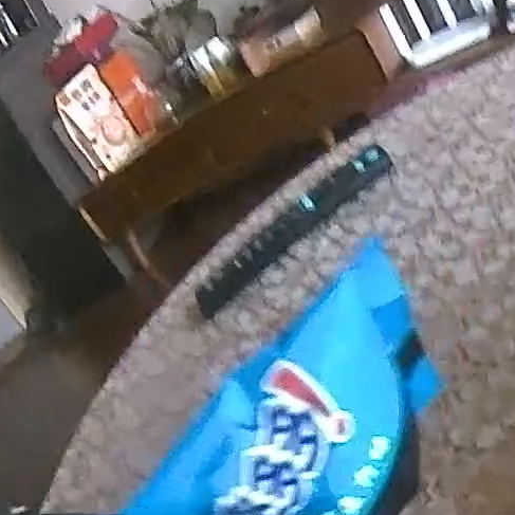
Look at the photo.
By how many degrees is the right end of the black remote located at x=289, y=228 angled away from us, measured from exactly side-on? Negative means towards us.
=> -2
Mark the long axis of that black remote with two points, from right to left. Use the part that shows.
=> x=386, y=152 and x=197, y=311
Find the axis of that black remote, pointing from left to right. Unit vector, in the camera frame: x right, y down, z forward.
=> x=0.78, y=-0.62, z=-0.08
